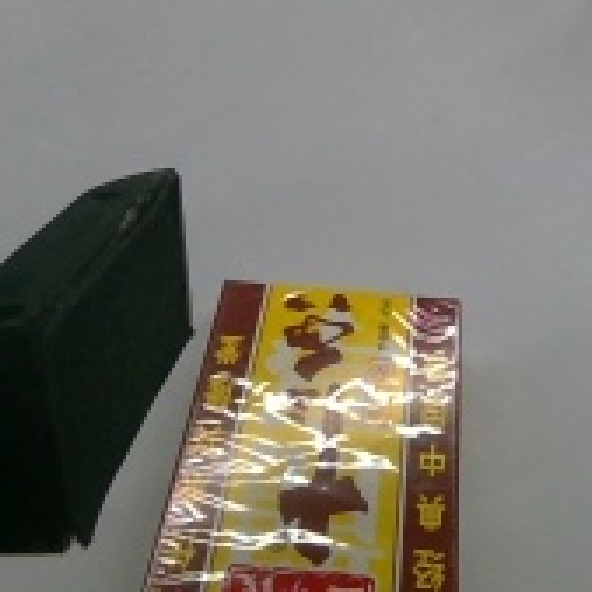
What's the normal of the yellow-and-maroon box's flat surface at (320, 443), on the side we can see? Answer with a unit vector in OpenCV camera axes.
x=-0.04, y=-0.58, z=-0.81

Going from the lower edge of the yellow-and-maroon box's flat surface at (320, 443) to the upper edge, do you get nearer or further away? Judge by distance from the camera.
Further away.

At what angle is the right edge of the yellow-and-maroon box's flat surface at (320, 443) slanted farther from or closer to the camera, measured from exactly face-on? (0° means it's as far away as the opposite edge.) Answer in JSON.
{"direction": "closer", "degrees": 1}

